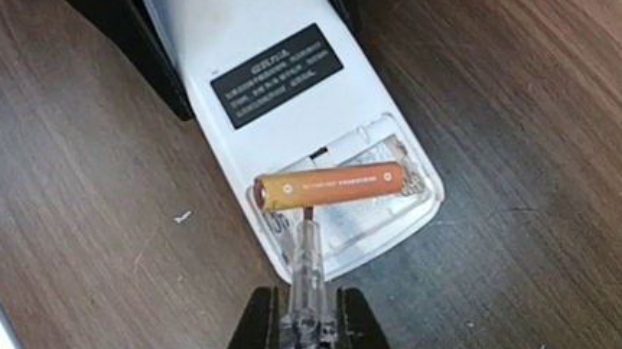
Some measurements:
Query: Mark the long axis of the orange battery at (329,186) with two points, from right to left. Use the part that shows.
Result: (404,176) and (254,194)
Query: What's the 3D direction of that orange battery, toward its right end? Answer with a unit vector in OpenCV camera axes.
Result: [0.98, -0.10, 0.14]
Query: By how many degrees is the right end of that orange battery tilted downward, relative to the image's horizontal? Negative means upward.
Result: -7
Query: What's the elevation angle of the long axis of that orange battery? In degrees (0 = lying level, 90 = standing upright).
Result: 8°.
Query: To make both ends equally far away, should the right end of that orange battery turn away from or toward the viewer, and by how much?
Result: Turn it 10° toward the viewer.
